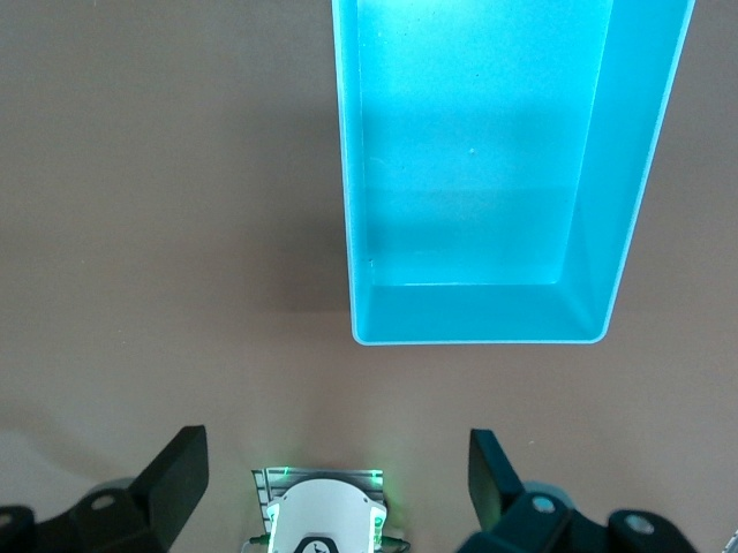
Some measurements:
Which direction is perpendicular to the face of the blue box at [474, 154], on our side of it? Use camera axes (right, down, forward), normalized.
[-0.05, 0.47, -0.88]
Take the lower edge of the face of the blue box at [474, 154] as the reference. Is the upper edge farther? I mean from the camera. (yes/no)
No.
